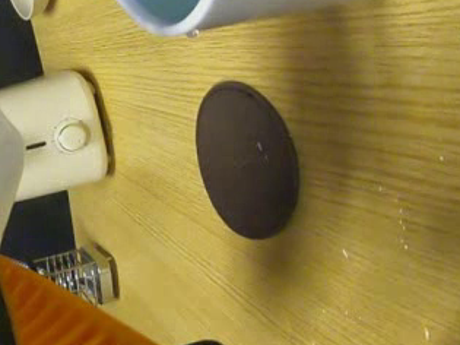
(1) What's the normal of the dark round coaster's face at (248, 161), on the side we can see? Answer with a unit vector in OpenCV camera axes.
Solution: x=-0.79, y=0.29, z=-0.54
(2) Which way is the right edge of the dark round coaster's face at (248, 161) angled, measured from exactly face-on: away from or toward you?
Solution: Toward
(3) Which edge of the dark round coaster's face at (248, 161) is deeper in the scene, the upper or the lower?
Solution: Lower
